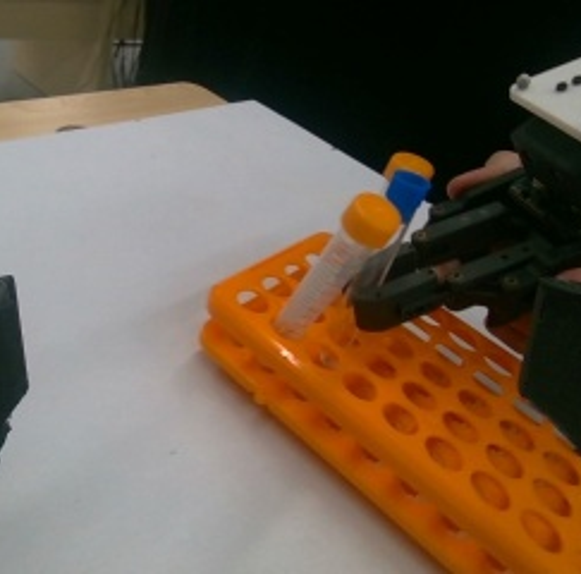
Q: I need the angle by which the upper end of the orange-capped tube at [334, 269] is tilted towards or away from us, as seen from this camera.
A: Towards us by 42°
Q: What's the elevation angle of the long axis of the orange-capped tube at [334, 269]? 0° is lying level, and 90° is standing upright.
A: 77°
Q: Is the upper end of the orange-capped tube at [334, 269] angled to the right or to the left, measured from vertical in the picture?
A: To the right
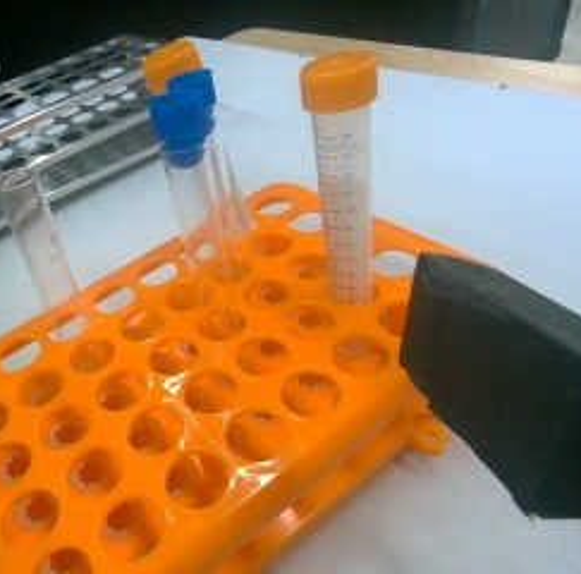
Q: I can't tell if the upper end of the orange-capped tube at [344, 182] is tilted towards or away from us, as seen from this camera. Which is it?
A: Towards us
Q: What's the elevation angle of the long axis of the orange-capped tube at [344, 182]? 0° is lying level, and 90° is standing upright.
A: 87°
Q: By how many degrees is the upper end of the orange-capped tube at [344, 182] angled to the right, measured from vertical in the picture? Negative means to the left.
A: -3
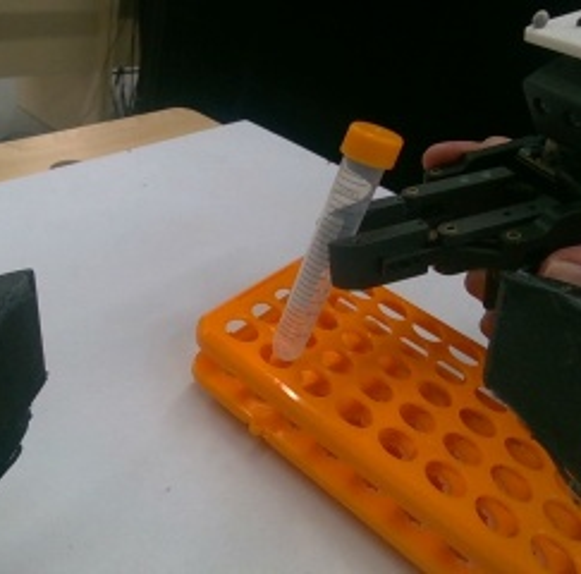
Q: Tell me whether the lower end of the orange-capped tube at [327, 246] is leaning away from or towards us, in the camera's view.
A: Away from us
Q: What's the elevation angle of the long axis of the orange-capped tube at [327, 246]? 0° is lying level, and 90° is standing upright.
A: 81°
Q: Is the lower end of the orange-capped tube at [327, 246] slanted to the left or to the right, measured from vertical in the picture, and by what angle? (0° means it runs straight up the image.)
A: To the left by 23°
